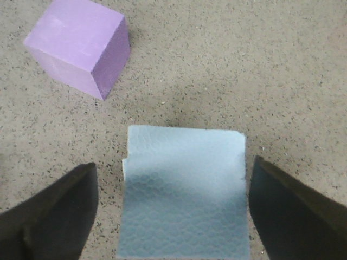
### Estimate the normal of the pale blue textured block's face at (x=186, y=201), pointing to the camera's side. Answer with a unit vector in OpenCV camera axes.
x=0.02, y=-0.34, z=-0.94

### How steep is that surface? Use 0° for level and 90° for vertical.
6 degrees

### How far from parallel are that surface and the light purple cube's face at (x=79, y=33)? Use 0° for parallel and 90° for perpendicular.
7 degrees

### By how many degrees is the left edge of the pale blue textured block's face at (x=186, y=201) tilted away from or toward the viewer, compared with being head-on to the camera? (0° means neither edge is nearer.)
4 degrees toward

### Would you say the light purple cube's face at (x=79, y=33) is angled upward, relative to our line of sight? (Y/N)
Y

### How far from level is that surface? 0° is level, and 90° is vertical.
1 degree

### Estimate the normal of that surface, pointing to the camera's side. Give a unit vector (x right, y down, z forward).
x=0.09, y=-0.24, z=-0.97

